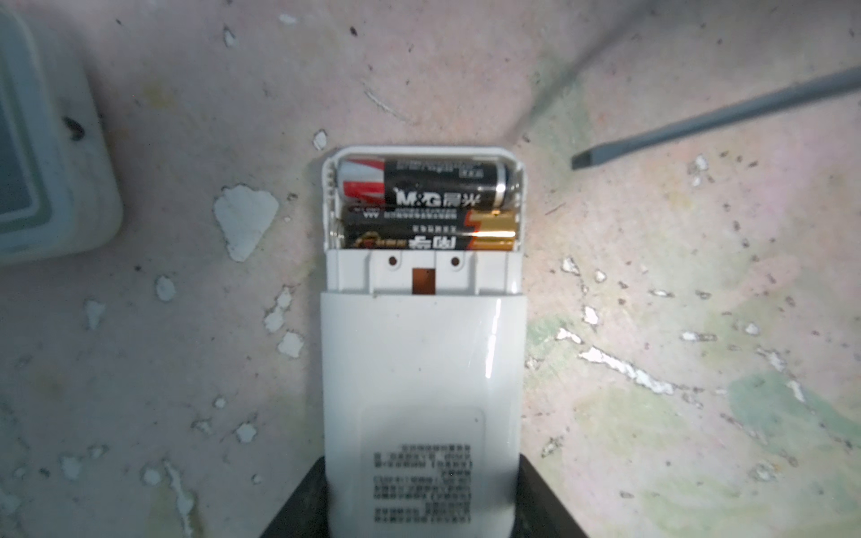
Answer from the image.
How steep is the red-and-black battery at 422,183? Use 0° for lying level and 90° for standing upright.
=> 1 deg.
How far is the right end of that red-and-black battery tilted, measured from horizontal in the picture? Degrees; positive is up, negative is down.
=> -3
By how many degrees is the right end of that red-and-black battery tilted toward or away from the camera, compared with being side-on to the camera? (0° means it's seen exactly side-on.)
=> Away from the camera by 2 deg.
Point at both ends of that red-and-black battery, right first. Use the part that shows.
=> 508,188 and 337,179
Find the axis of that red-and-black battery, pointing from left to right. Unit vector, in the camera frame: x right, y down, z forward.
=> [1.00, 0.04, 0.06]
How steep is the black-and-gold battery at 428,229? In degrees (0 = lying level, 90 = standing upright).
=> 1 deg.
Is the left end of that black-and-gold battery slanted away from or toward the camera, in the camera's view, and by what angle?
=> Toward the camera by 4 deg.
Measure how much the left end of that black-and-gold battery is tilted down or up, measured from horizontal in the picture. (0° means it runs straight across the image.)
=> Up by 1 deg.
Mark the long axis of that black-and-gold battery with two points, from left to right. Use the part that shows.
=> 339,227 and 517,232
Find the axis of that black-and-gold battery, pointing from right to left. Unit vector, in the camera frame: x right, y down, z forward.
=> [-1.00, -0.02, -0.07]
